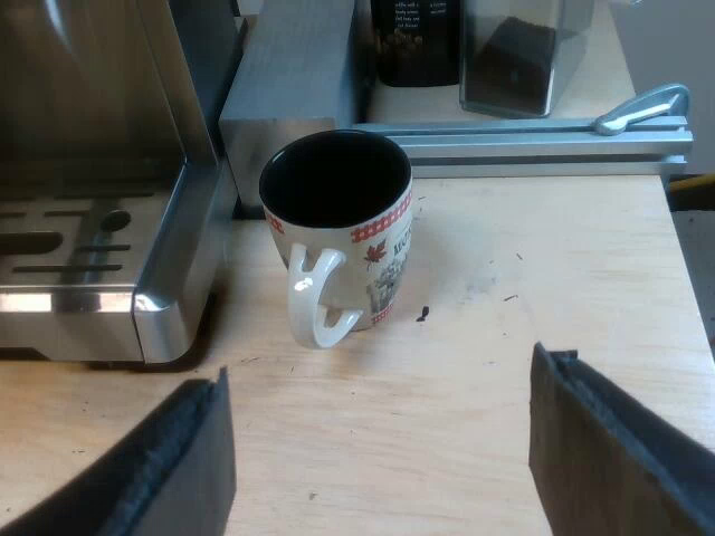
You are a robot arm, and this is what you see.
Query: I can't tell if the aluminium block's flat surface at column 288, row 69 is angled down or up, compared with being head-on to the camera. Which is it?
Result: Up.
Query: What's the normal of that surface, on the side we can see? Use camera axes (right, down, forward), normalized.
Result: [-0.06, -0.69, -0.72]
